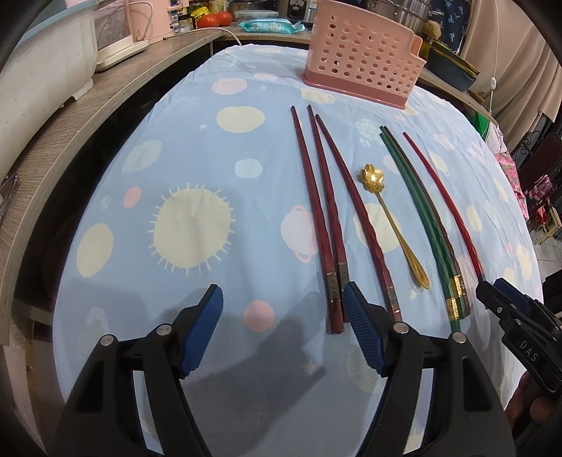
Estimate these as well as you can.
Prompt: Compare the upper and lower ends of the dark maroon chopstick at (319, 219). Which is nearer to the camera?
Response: the lower end

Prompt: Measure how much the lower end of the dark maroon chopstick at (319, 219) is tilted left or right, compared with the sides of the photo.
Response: 12 degrees right

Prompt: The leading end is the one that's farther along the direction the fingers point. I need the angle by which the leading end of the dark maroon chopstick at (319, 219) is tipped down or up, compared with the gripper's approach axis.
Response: 46 degrees up

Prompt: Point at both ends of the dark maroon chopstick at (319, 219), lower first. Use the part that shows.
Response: (338, 333) and (291, 106)

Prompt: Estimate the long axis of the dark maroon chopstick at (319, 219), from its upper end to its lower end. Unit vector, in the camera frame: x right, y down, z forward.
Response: (0.09, 0.88, -0.47)

